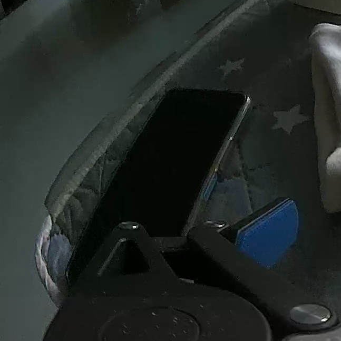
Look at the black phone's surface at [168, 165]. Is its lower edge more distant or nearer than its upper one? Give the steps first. Normal (right, down, forward): [-0.43, -0.61, -0.67]
Result: Nearer
